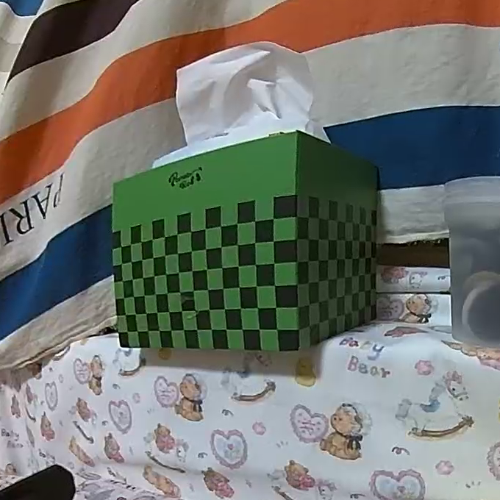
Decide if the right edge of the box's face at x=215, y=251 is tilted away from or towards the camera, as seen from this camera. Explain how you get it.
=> Normal (right, down, forward): (-0.58, 0.02, -0.81)
Result: Towards
